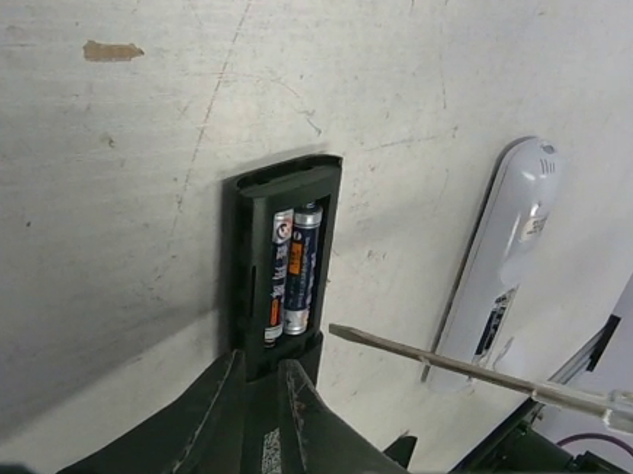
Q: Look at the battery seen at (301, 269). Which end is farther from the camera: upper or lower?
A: The lower end.
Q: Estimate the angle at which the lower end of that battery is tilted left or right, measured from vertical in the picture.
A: 6 deg left.
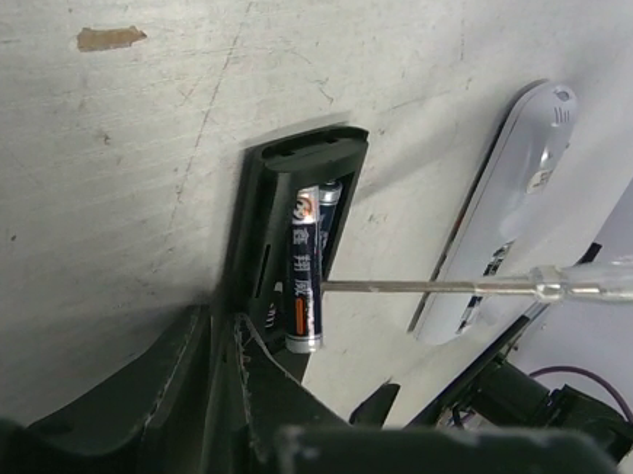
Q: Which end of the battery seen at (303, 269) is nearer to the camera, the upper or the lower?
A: The upper end.
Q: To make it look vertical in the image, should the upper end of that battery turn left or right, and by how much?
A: Turn it 1 deg left.
